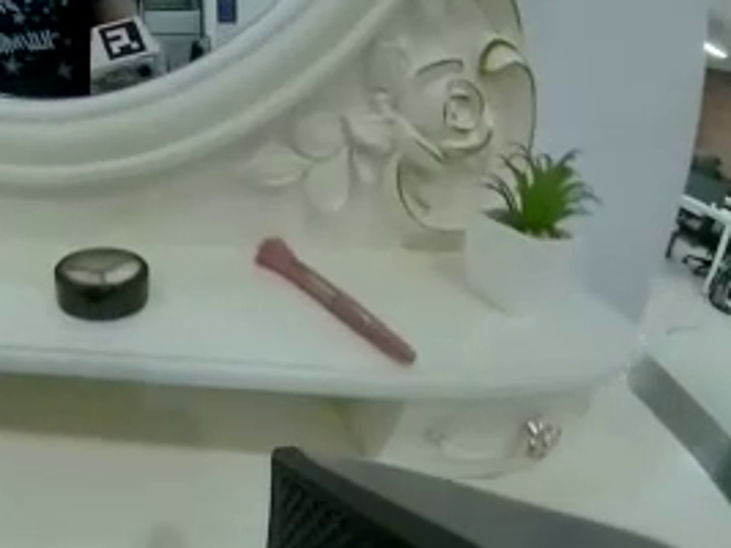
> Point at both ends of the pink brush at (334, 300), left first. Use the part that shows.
(259, 244) and (413, 362)
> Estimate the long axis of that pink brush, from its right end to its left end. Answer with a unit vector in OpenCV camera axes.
x=-0.69, y=-0.44, z=0.57
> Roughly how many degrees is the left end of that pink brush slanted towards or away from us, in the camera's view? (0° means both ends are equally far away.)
Away from us by 38°.
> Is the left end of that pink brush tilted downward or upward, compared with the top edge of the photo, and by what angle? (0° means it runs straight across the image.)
Upward by 37°.
